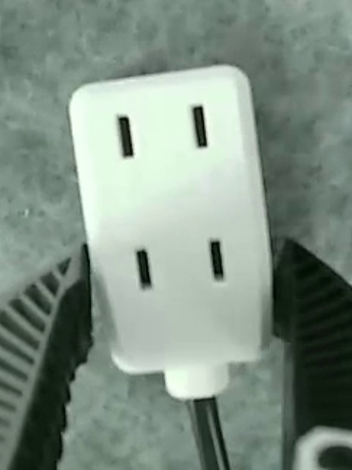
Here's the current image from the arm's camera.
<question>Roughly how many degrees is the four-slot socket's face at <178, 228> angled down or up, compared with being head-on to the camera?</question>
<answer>18° down</answer>
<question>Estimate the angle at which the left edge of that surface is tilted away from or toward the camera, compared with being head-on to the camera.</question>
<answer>2° toward the camera</answer>
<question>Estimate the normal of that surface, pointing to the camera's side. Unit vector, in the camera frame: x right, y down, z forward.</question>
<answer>(0.04, 0.32, -0.95)</answer>
